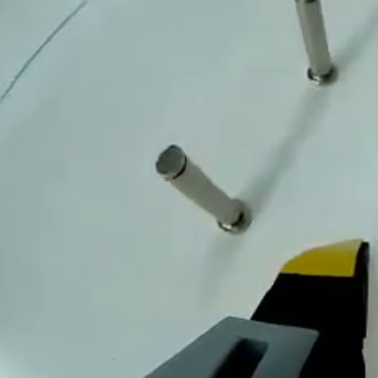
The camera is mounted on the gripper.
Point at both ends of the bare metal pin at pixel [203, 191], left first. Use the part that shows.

[160, 153] and [248, 227]

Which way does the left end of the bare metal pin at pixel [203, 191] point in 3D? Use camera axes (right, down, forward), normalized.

x=-0.48, y=-0.37, z=-0.79

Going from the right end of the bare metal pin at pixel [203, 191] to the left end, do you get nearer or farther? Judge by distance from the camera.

Nearer.

